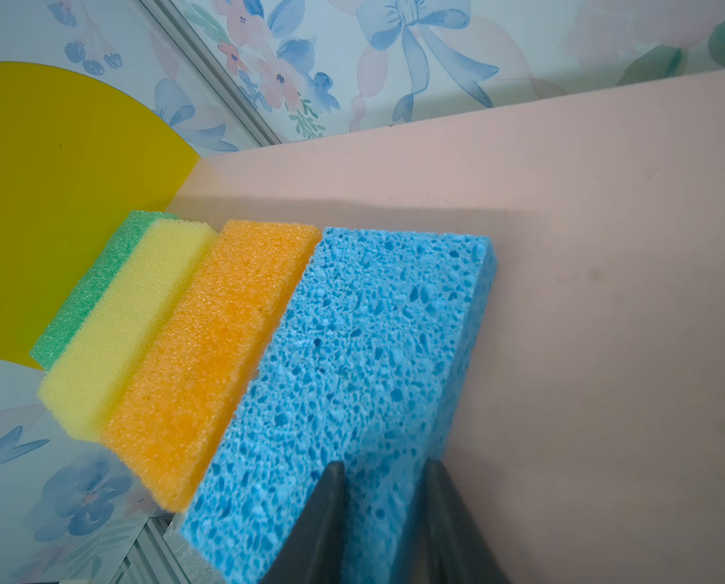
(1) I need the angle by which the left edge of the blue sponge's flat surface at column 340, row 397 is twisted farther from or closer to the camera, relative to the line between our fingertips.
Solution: farther from the camera by 24 degrees
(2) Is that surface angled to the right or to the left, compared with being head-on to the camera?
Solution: to the left
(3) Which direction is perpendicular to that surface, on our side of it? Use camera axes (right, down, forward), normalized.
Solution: [-0.46, -0.48, -0.75]
